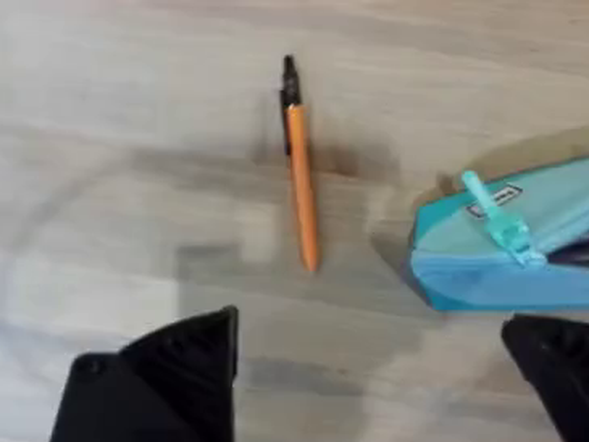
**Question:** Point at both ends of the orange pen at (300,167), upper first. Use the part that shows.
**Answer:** (285,56) and (313,271)

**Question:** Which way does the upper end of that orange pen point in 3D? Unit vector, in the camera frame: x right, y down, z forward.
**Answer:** x=-0.14, y=-0.99, z=-0.06

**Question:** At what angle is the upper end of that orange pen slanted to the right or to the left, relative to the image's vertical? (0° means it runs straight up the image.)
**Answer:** left by 7°

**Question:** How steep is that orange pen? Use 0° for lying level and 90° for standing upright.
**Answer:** 4°

